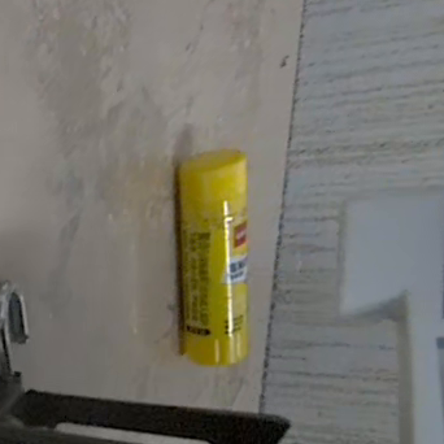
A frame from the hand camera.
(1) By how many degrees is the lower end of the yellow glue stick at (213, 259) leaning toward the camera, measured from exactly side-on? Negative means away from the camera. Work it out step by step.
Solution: Ends: lower (215, 365); upper (212, 151)
Axis, upper to lower (right, down, forward): (0.06, 0.95, 0.32)
Result: -21
